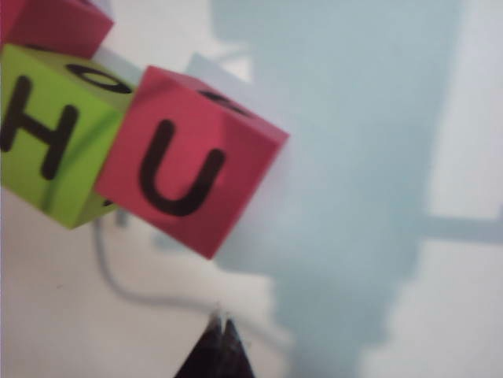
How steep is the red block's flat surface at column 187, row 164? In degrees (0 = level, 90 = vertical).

1 degree

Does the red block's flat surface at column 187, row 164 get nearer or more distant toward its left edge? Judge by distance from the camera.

more distant

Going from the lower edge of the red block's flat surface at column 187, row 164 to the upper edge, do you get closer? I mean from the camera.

yes

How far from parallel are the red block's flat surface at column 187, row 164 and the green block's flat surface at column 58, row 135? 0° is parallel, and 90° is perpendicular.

2 degrees

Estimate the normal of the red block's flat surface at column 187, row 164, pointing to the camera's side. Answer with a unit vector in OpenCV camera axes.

(-0.19, 0.20, -0.96)

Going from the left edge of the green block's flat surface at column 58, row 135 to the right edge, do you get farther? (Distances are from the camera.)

no

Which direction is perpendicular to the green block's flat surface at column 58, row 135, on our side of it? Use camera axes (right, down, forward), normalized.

(-0.17, 0.21, -0.96)

